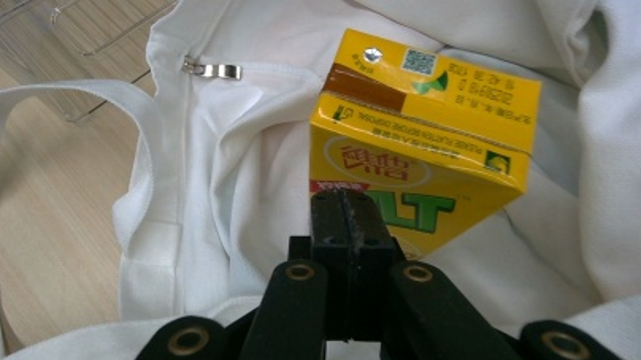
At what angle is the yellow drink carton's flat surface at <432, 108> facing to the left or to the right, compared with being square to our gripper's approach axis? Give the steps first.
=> Normal (right, down, forward): x=-0.02, y=-0.37, z=-0.93
Fingers: x=-0.05, y=-0.28, z=0.96
Result: left by 5 deg
